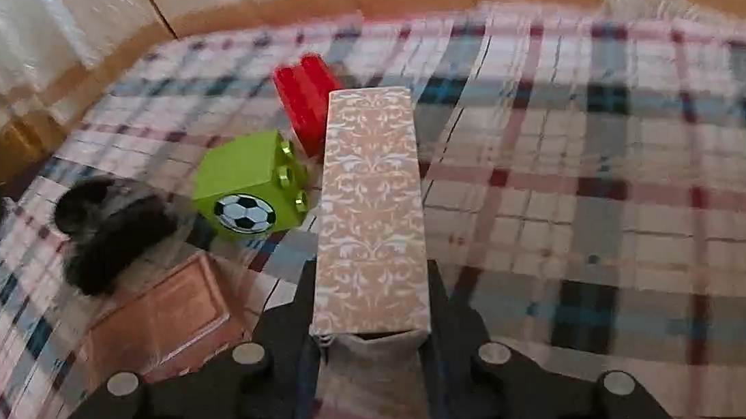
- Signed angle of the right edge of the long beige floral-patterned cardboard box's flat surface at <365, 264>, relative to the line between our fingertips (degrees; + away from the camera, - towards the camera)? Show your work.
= Normal (right, down, forward): x=-0.14, y=-0.59, z=-0.79
Line between the fingertips: x=1.00, y=0.00, z=0.02
Result: -9
